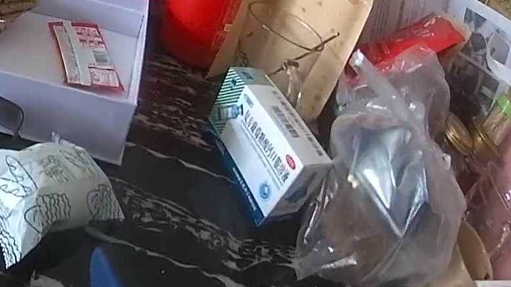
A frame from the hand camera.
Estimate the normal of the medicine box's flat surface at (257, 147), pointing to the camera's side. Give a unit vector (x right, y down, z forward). (-0.74, 0.02, -0.67)
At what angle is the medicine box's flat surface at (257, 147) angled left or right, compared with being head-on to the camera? 48 degrees left
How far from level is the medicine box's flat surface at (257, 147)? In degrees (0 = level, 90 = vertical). 90 degrees
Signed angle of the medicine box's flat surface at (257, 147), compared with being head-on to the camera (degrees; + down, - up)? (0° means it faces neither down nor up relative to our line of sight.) 2
